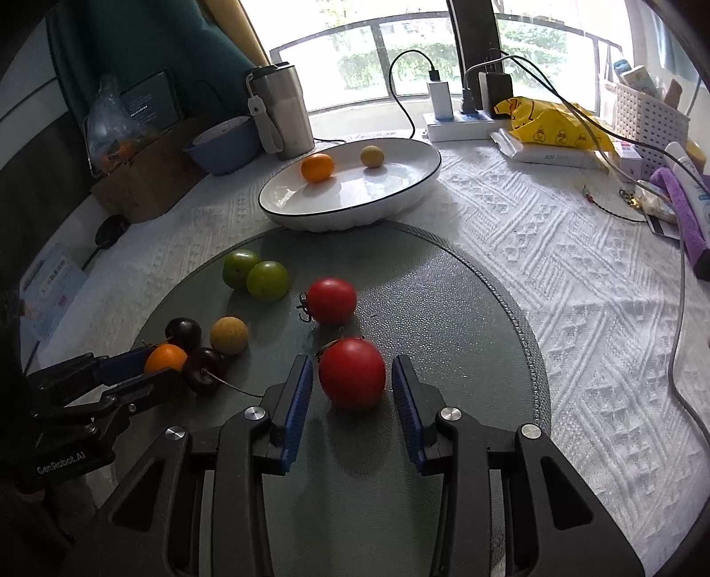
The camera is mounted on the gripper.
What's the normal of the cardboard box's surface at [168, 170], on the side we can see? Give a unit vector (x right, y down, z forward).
[0.95, 0.08, -0.31]
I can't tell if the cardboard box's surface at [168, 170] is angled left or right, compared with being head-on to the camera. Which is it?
Right.
